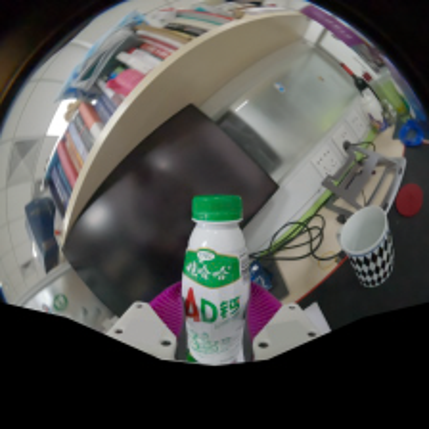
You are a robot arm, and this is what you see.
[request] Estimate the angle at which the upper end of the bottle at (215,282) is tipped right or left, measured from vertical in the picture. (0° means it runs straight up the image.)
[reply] 0°
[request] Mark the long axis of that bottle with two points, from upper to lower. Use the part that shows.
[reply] (216,195) and (214,364)
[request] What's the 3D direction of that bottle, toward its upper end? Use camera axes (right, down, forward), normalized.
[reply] x=0.01, y=-1.00, z=0.01
